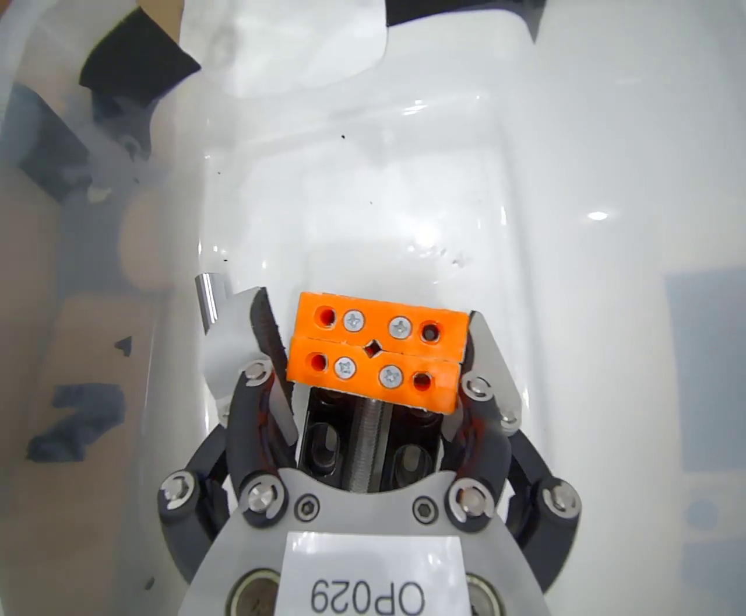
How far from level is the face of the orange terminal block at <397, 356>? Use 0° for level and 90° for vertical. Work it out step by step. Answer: Normal (right, down, forward): x=-0.15, y=-0.11, z=-0.98
Up: x=-0.12, y=-0.11, z=-0.99
Result: 1°.
